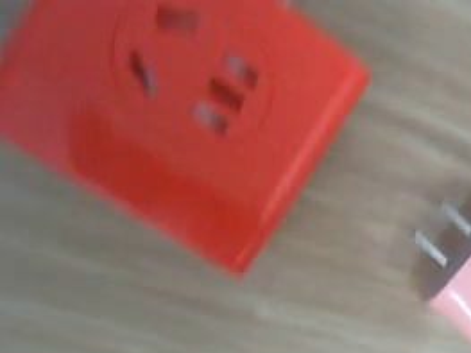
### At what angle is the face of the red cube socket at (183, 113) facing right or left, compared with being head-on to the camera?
5 deg left

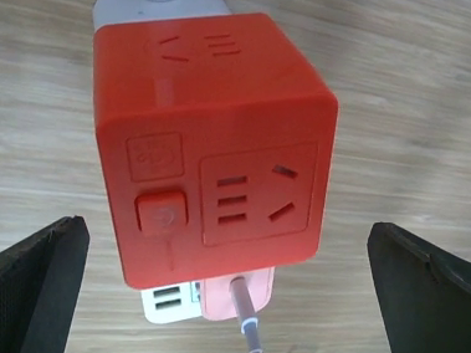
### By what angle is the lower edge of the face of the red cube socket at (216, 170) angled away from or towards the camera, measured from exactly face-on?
36 deg away

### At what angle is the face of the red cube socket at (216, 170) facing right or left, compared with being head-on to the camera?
15 deg right

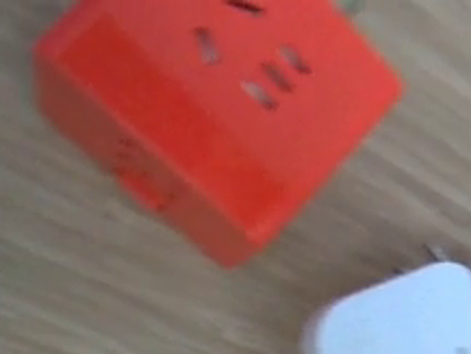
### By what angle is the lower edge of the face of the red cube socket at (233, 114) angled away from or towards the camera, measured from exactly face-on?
14 deg towards

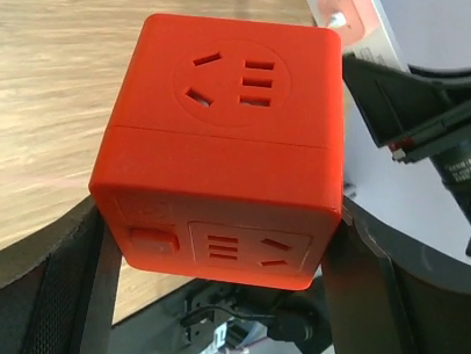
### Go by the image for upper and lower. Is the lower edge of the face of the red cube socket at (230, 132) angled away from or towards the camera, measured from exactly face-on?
towards

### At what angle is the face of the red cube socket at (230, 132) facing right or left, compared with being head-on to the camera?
0 deg

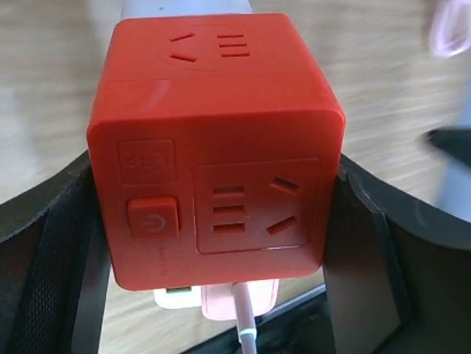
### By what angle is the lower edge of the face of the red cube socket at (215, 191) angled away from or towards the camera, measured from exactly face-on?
42 deg away

